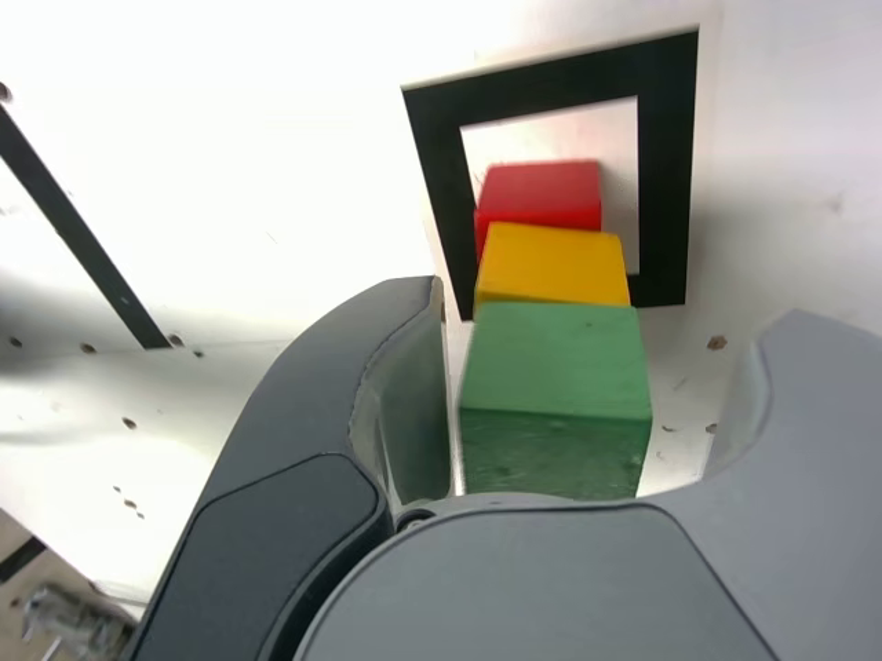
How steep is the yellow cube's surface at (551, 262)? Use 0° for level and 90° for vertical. 90°.
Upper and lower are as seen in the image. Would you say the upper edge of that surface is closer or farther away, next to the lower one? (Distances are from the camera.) Farther away.
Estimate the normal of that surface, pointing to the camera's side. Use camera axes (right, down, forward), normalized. (-0.03, -0.78, -0.63)
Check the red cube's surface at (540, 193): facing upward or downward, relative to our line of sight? Up.
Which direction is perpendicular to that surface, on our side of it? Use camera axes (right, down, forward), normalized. (-0.13, -0.78, -0.61)
